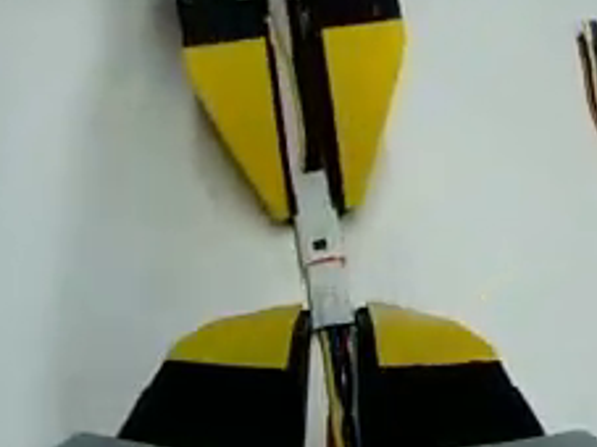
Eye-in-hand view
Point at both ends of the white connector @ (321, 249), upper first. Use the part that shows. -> (308, 172) and (334, 327)
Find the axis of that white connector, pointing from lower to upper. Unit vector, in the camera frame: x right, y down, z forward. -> [-0.14, -0.93, 0.34]
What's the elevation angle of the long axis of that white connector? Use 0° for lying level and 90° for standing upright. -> 4°
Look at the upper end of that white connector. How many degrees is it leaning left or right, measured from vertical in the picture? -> Left by 9°
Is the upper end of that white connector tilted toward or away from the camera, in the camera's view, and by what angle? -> Away by 17°
